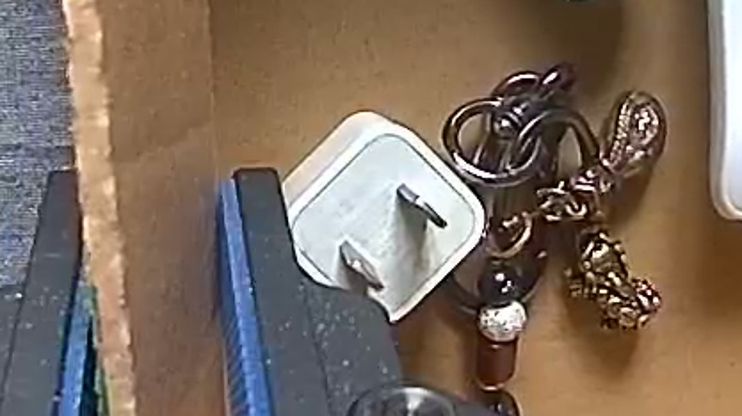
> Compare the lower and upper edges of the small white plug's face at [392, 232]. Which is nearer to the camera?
upper
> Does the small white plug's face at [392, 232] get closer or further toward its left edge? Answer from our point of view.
closer
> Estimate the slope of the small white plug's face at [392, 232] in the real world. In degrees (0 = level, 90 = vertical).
5°
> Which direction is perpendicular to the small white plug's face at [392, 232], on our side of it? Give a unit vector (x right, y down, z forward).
x=0.23, y=0.18, z=-0.96
